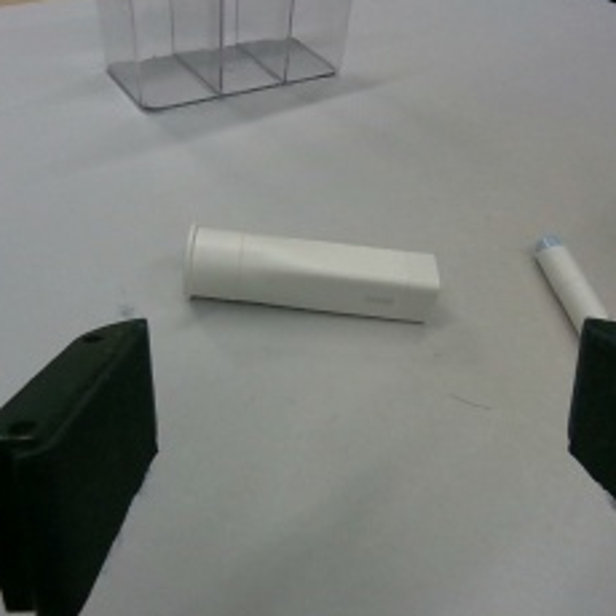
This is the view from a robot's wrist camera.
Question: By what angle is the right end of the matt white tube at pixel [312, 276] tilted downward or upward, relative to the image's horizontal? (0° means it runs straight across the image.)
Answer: Downward by 7 degrees

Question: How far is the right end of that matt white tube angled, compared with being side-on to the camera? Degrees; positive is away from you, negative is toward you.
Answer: 5

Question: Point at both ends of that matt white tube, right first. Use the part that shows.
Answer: [440, 291] and [184, 261]

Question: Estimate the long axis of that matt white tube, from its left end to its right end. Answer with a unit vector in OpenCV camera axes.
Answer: (0.99, 0.11, 0.09)

